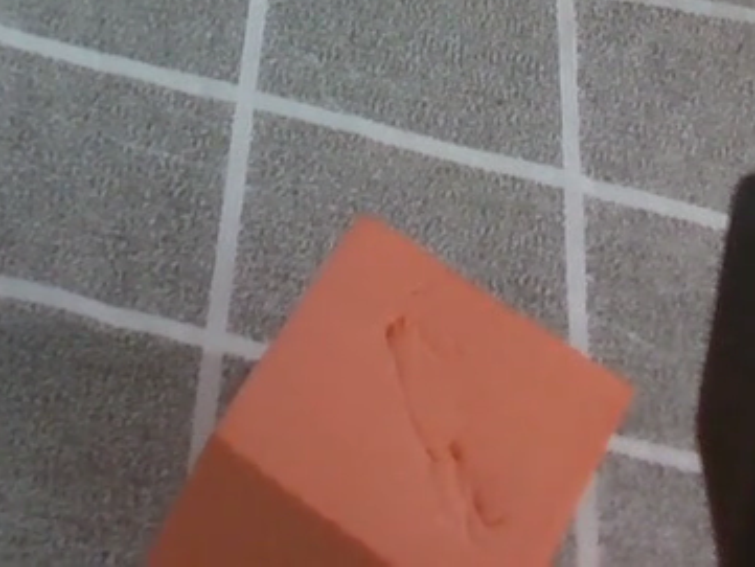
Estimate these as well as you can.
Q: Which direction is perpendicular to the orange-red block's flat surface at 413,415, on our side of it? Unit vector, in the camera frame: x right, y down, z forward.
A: x=0.29, y=-0.53, z=-0.80
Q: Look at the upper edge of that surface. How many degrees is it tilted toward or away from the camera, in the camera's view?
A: 30° away
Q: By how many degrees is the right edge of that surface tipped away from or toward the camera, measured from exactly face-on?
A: 20° away
